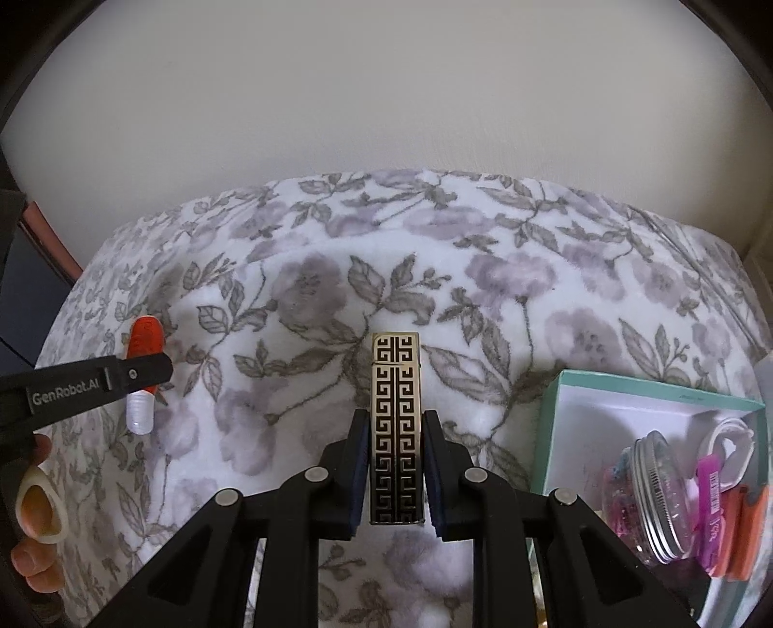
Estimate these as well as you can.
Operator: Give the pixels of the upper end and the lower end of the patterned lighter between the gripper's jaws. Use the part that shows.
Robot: <396, 332> and <396, 524>
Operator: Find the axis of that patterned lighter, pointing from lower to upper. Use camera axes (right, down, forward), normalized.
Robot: [0.02, -0.79, 0.62]
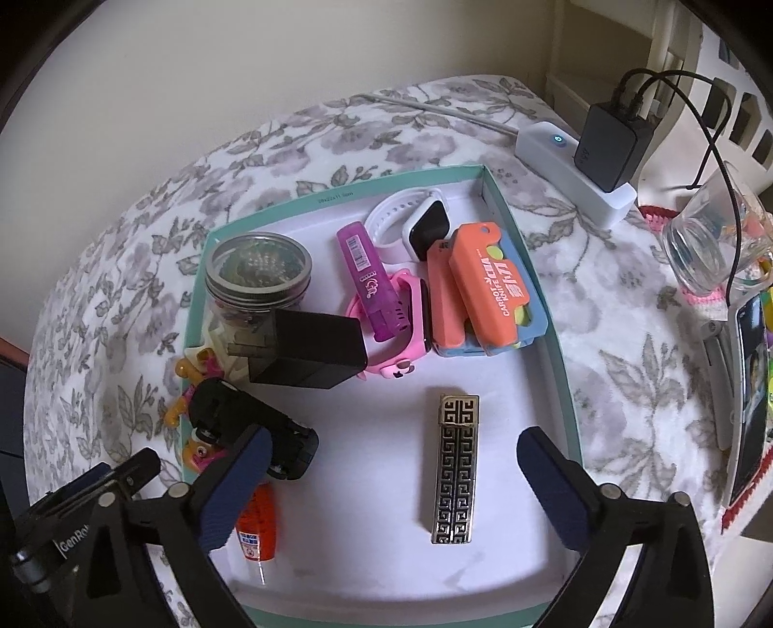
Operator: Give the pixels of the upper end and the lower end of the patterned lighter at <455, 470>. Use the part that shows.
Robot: <459, 395> and <449, 544>
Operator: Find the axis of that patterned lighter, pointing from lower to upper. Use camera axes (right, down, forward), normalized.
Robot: [0.08, -0.92, 0.39]
